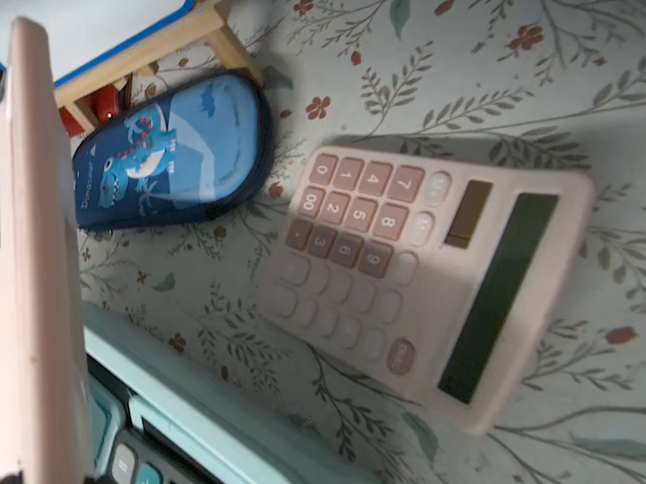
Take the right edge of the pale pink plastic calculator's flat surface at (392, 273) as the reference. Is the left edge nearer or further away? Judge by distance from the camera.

Further away.

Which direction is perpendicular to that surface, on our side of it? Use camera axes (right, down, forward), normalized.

(-0.50, -0.18, -0.85)

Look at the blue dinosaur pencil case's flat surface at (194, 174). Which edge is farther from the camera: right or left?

The left edge.

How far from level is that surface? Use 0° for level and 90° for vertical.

9 deg.

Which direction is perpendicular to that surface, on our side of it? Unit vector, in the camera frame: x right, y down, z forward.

(-0.30, -0.02, -0.95)

